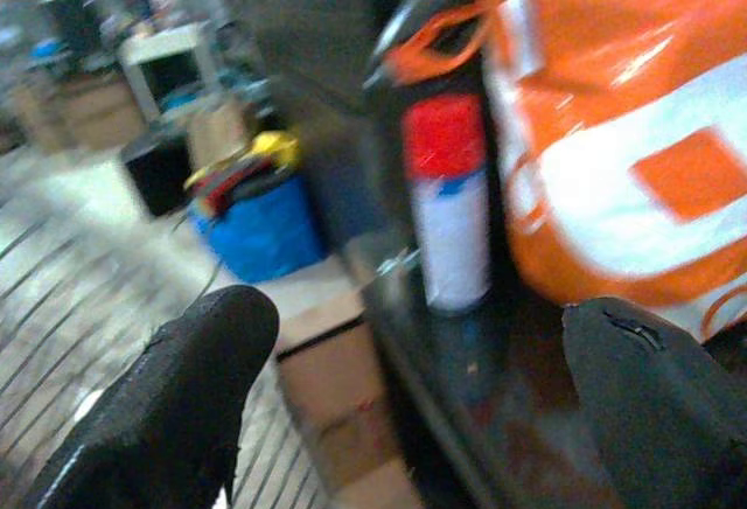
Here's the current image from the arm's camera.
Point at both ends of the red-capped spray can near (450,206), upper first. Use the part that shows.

(440,95) and (459,311)

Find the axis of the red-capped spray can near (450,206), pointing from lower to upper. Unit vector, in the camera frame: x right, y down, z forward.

x=-0.17, y=-0.84, z=-0.52

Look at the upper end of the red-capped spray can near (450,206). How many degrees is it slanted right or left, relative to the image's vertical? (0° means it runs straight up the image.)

left by 5°

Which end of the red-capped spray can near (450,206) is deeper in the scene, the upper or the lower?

the lower end

